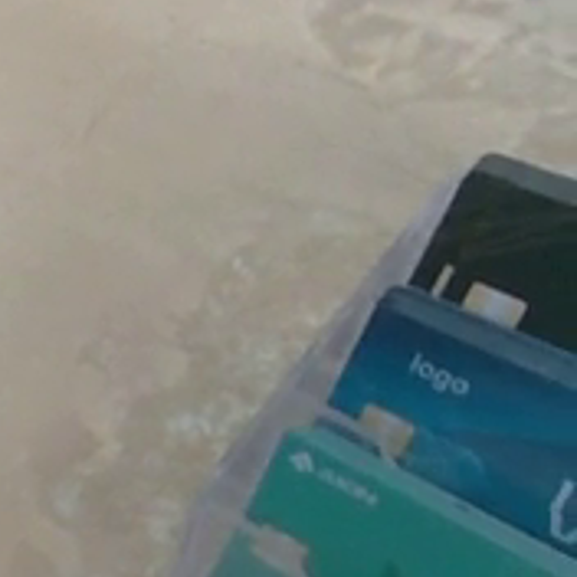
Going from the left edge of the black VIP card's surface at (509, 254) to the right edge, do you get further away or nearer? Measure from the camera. Nearer.
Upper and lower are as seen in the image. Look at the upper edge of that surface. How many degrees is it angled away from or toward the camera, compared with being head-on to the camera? 2 deg toward the camera.
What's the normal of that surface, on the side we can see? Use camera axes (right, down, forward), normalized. x=-0.42, y=0.05, z=-0.91
